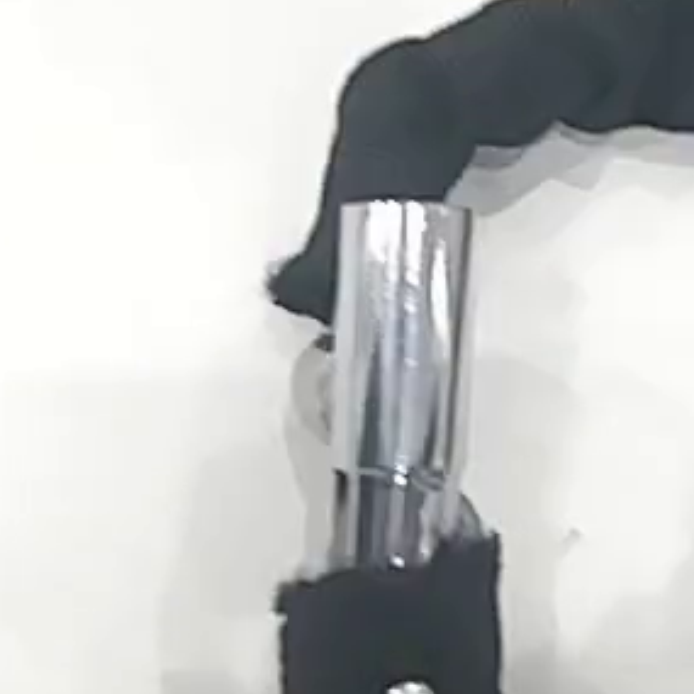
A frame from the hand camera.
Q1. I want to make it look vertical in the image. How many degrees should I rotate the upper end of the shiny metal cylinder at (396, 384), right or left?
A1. Turn it left by 2 deg.

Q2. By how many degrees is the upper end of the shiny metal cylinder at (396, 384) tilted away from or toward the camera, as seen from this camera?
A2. Toward the camera by 2 deg.

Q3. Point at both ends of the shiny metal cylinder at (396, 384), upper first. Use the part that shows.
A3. (403, 200) and (389, 571)

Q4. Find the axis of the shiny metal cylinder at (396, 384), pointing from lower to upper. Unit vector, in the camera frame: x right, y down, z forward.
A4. x=0.04, y=-1.00, z=0.01

